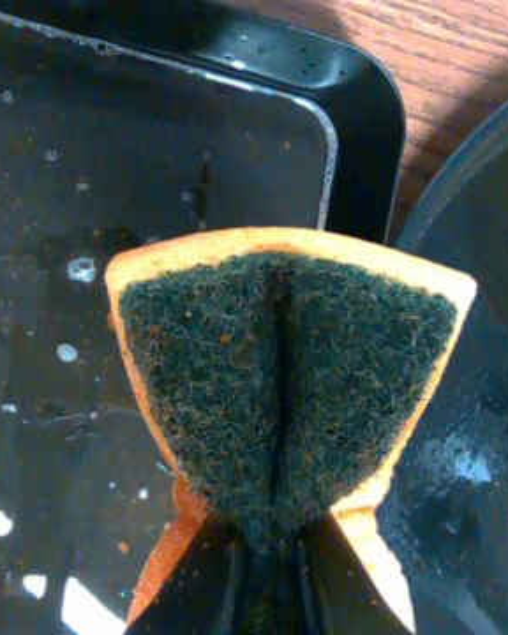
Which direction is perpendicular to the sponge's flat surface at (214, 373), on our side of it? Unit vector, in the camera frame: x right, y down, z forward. (0.03, 0.10, -1.00)
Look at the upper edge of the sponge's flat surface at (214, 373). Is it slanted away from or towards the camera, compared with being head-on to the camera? Towards
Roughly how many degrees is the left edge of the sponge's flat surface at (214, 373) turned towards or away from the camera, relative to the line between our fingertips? Towards by 3 degrees
